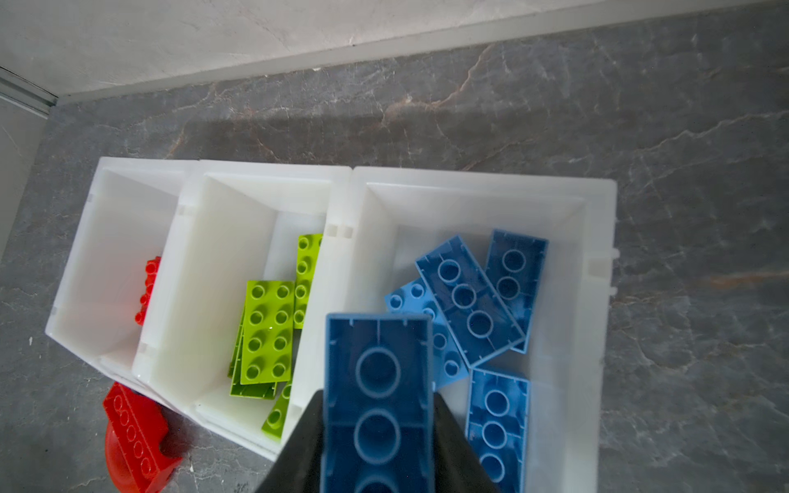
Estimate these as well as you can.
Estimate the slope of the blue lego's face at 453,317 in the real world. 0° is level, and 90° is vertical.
6 degrees.

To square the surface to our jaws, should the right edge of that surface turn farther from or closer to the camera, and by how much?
Turn it farther from the camera by 13 degrees.

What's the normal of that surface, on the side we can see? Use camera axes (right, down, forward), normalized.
(-0.16, -0.20, -0.97)

